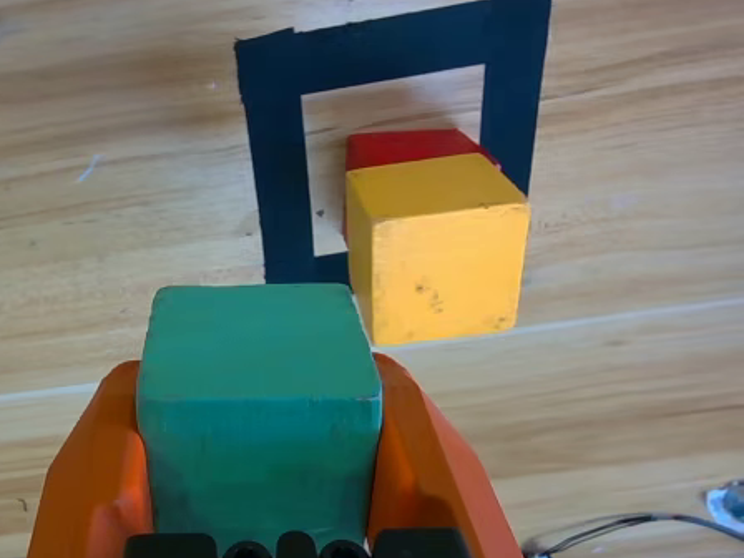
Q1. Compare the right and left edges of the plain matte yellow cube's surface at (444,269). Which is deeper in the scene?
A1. right

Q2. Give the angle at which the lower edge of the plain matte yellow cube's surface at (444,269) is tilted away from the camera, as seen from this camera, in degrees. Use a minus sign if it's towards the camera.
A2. 28

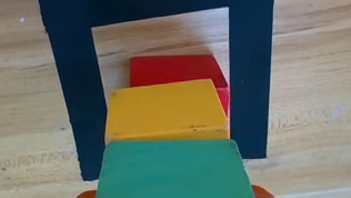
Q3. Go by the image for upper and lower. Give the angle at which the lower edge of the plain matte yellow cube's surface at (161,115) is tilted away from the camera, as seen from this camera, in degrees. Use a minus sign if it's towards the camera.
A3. -62

